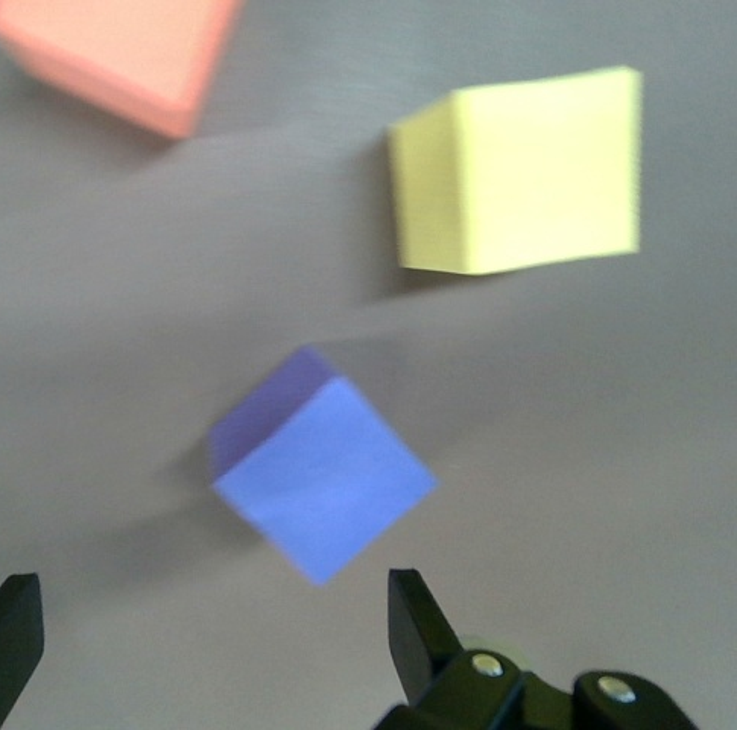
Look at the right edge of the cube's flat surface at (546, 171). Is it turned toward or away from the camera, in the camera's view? away from the camera
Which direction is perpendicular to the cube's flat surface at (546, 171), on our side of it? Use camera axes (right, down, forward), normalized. (0.28, 0.21, -0.94)
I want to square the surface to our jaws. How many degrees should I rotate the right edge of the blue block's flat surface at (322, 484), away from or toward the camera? turn it 4 deg toward the camera
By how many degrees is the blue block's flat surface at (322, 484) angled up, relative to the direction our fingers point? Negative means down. -5
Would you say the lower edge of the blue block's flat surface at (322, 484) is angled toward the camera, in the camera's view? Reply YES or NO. NO
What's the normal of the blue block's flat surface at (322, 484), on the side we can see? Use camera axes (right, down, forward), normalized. (0.26, 0.19, -0.95)
